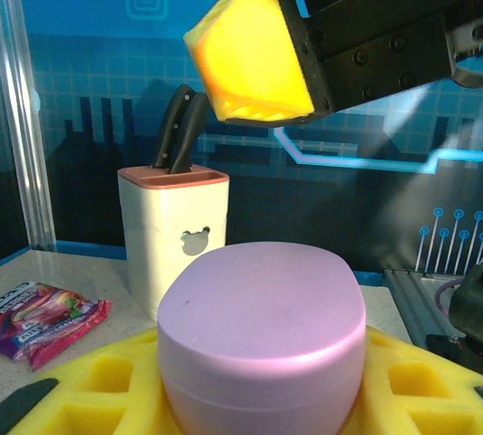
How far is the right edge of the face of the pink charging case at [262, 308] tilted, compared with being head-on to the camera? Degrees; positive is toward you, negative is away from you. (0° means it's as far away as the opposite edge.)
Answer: 1
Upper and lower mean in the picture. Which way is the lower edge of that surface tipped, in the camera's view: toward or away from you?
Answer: toward
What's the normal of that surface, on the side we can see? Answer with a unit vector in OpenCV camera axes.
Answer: (-0.03, -0.95, -0.32)
